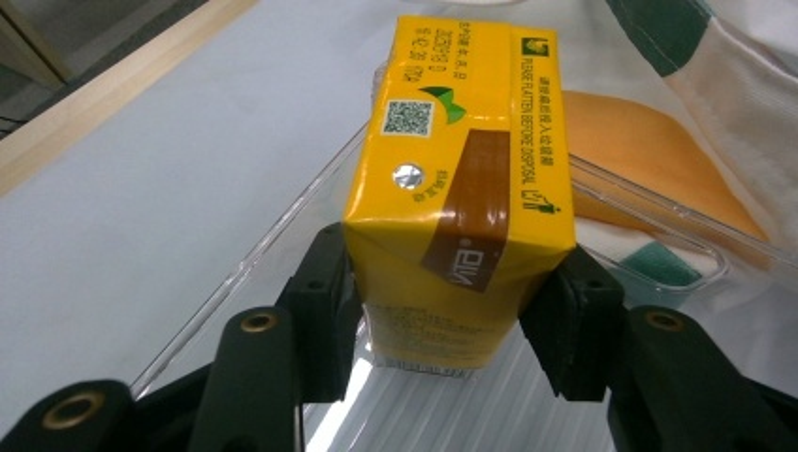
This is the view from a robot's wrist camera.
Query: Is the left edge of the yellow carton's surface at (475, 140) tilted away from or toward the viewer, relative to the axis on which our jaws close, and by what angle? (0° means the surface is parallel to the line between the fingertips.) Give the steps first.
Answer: Normal (right, down, forward): (0.01, -0.48, -0.88)
Line between the fingertips: (1.00, 0.00, 0.00)
Result: 1° toward
